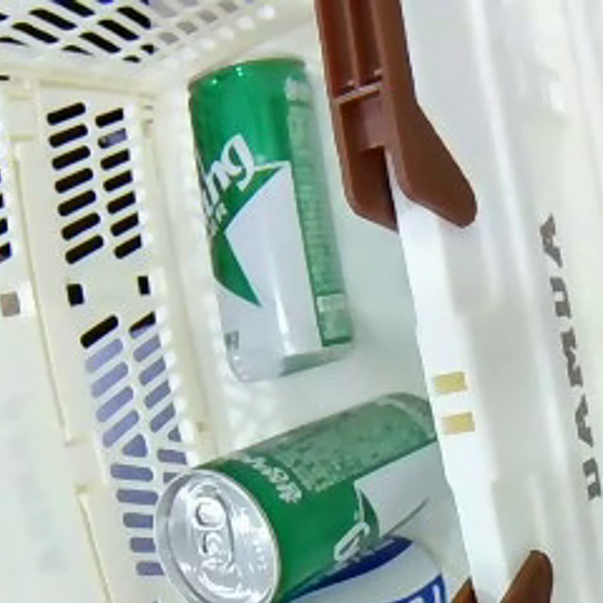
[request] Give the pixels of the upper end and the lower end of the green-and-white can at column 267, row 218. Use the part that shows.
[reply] column 247, row 62 and column 292, row 373
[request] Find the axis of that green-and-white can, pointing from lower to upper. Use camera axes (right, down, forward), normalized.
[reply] [-0.18, -0.98, 0.04]
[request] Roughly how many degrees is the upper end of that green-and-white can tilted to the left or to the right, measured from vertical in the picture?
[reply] To the left by 8°
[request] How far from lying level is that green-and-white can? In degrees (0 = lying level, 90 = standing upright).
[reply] 0°
